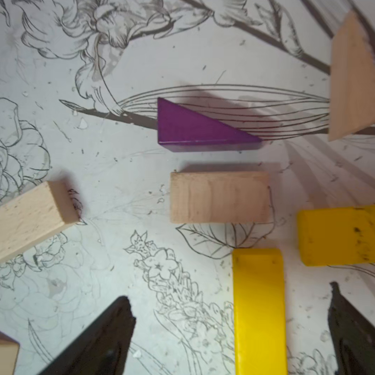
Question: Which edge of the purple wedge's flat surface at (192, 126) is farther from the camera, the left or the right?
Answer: Left.

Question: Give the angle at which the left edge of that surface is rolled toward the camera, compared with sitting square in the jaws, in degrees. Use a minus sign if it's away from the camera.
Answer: -2

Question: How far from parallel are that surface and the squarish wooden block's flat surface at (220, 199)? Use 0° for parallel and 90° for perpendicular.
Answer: 2°.

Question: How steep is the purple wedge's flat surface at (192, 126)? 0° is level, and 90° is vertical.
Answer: 1°.

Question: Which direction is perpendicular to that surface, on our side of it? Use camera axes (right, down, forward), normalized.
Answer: (-0.21, -0.02, -0.98)

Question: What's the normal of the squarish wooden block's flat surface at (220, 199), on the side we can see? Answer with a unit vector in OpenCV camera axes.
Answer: (-0.19, -0.05, -0.98)

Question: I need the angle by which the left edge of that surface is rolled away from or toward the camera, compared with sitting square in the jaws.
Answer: 1° away.

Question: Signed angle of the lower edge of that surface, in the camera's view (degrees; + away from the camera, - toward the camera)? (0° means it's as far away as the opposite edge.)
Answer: 0

